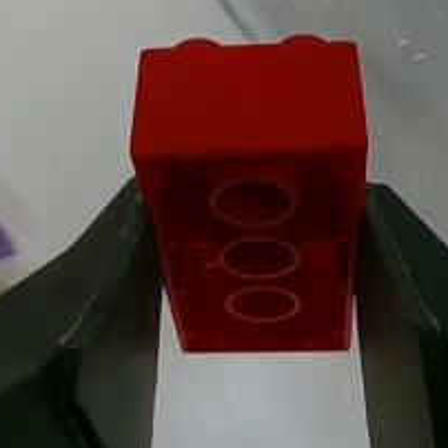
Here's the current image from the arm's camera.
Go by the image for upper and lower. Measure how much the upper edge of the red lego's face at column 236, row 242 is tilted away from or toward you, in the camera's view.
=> toward by 58 deg
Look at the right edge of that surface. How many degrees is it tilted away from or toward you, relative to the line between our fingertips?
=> away by 1 deg
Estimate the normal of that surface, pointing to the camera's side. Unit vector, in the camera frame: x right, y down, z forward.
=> x=0.00, y=0.83, z=-0.55
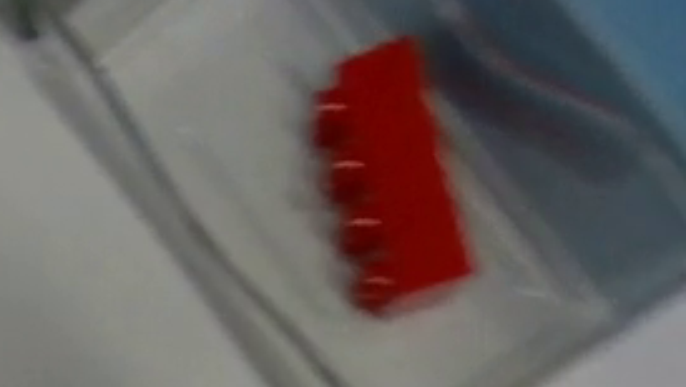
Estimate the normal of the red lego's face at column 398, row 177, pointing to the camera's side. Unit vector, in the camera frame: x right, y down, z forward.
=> x=0.07, y=-0.30, z=-0.95
